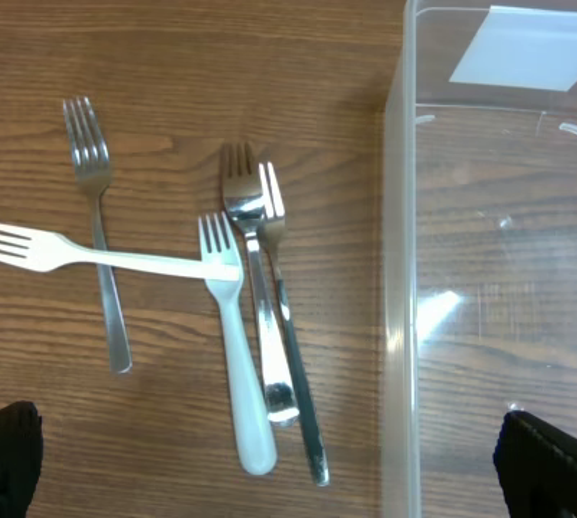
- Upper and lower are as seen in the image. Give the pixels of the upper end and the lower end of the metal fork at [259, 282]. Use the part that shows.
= [234, 143] and [285, 425]
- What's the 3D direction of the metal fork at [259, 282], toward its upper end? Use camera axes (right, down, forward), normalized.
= (-0.19, -0.97, 0.18)
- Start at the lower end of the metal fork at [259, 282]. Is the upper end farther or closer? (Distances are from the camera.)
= farther
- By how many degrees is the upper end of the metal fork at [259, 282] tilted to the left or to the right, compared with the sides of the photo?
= 10 deg left
